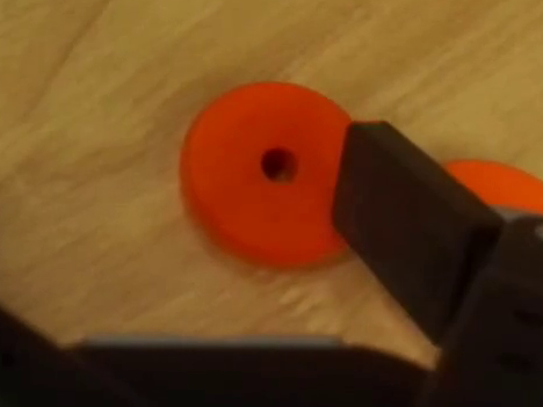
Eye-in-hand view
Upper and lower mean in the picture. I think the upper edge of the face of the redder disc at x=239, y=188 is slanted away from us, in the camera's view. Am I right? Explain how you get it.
Normal (right, down, forward): (0.24, -0.24, -0.94)
Result: yep

